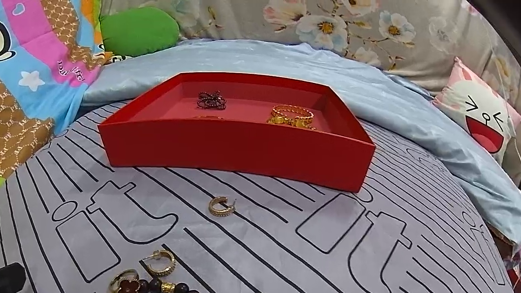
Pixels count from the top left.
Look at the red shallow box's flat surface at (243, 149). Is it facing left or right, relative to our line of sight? Left
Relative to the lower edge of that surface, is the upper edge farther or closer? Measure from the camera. Closer
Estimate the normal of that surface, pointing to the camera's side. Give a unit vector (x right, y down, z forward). x=-0.08, y=0.47, z=-0.88
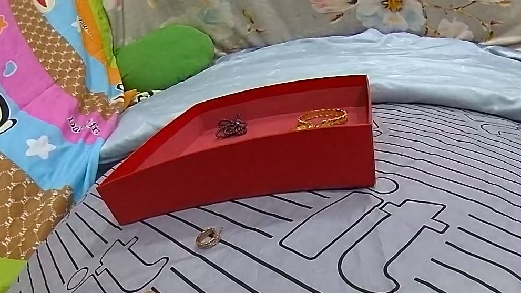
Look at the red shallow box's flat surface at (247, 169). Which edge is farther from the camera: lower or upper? Lower
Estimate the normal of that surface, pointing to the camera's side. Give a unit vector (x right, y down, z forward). x=-0.23, y=0.43, z=-0.88
